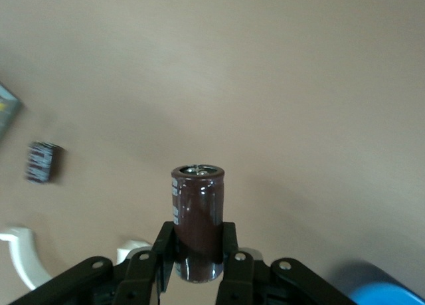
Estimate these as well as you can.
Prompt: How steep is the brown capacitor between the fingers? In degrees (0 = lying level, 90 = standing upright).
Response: 3 degrees

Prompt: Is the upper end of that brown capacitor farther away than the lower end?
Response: No

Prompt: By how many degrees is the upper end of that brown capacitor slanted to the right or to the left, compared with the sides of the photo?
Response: 3 degrees left

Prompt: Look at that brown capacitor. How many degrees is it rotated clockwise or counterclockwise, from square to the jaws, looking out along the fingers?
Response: 1 degree CCW

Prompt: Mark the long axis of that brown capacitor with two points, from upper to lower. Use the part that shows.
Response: (195, 165) and (201, 282)

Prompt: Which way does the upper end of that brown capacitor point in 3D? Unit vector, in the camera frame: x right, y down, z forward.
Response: [-0.04, -0.99, -0.17]

